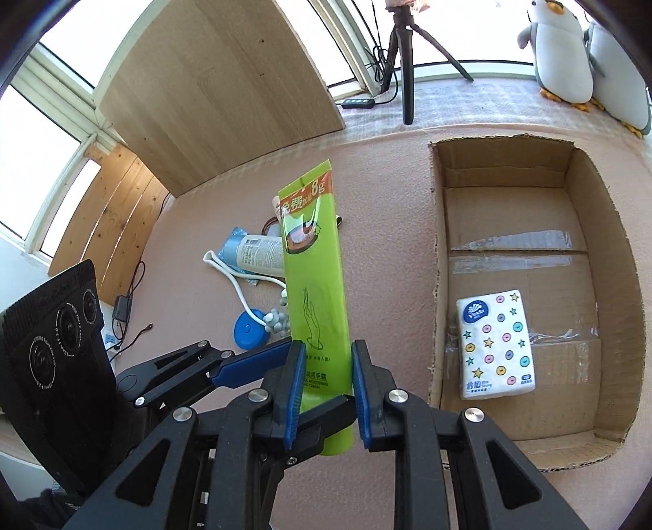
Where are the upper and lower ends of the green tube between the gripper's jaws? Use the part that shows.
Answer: [302, 162] and [330, 409]
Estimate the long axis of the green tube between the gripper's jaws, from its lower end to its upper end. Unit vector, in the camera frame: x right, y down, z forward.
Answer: (-0.12, -0.97, 0.23)
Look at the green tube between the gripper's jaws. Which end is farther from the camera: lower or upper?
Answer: Upper
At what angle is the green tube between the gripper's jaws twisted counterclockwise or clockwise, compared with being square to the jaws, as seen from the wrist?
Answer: 8° counterclockwise
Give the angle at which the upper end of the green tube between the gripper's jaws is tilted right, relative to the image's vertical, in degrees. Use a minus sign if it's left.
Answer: -6
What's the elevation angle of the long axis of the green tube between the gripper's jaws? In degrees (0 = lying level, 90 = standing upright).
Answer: 16°
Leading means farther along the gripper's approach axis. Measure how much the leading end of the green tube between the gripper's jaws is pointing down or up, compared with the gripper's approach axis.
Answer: 66° up
